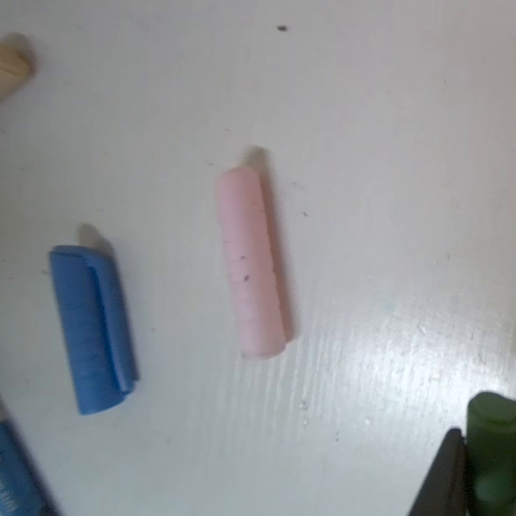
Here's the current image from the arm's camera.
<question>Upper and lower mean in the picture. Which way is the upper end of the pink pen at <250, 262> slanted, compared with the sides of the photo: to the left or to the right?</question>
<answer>To the left</answer>
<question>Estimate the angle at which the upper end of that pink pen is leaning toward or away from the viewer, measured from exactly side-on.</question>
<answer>7 degrees toward the viewer</answer>
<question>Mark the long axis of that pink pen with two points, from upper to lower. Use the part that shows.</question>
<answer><236, 167> and <265, 358></answer>
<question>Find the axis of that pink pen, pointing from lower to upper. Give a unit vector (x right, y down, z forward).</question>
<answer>(-0.15, -0.98, -0.11)</answer>
